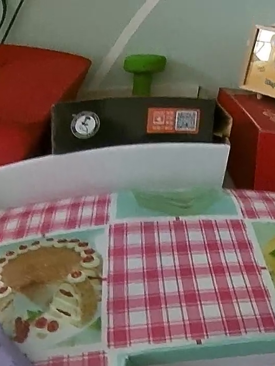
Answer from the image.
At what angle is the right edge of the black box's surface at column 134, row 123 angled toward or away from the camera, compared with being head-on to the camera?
6° away from the camera

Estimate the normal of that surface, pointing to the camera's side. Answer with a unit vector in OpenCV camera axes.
[0.12, 0.18, -0.98]

